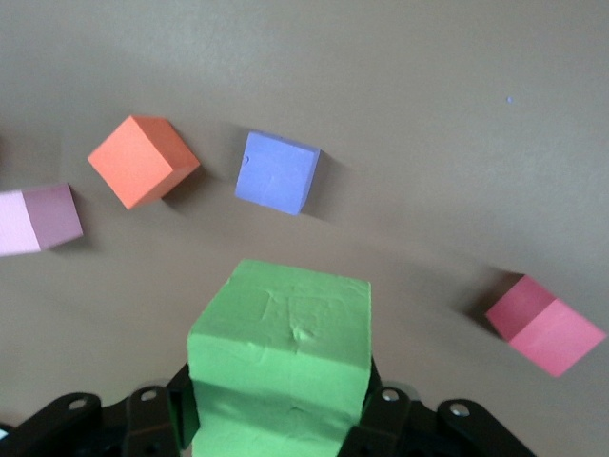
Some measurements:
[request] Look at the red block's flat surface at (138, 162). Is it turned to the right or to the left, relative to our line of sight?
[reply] left
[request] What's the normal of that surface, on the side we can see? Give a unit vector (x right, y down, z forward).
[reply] [-0.12, 0.24, -0.96]
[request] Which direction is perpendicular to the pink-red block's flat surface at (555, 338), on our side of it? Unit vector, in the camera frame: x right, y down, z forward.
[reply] [-0.11, 0.26, -0.96]
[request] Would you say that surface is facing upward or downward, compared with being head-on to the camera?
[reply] down
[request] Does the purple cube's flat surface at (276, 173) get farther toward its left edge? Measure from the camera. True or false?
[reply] true
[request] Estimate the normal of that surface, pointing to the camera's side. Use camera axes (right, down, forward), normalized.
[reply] [-0.14, 0.25, -0.96]
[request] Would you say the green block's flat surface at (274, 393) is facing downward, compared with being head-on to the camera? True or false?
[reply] true
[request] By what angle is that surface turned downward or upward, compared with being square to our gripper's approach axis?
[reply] 12 deg down
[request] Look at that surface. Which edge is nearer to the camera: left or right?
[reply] right
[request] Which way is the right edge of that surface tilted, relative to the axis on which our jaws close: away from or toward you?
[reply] toward
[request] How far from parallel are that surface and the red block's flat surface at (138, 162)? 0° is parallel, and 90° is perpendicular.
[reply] 4 deg
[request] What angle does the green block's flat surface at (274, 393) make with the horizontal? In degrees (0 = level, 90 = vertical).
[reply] 3 deg
